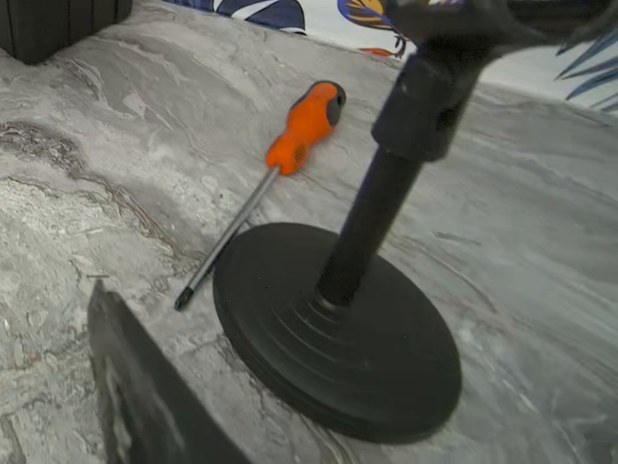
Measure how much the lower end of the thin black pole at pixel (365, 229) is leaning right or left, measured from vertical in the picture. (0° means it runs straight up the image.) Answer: 27° left
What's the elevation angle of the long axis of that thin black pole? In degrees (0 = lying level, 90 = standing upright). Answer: 88°
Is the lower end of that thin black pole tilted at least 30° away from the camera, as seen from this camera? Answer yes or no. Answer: Yes
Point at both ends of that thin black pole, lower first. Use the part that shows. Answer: (328, 301) and (403, 155)
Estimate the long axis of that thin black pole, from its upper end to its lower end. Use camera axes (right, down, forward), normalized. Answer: x=-0.28, y=0.63, z=0.72
